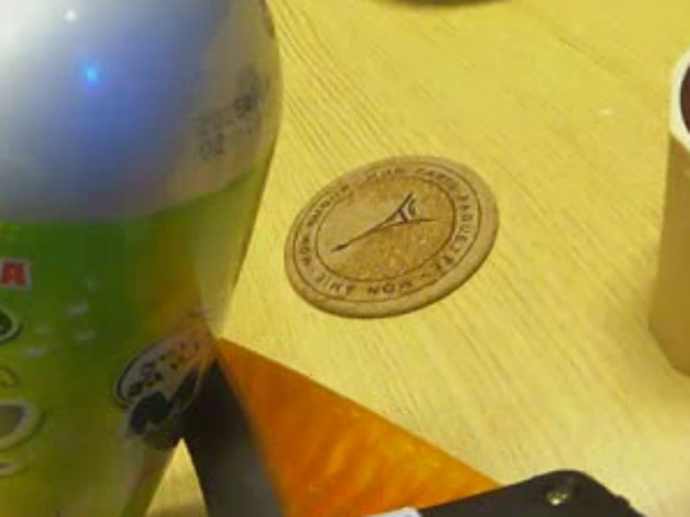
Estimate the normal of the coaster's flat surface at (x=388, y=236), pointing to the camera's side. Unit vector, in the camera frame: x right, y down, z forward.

x=-0.27, y=-0.61, z=-0.74

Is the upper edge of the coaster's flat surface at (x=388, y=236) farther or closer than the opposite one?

Farther.

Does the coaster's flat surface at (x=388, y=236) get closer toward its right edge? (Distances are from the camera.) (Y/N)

Y

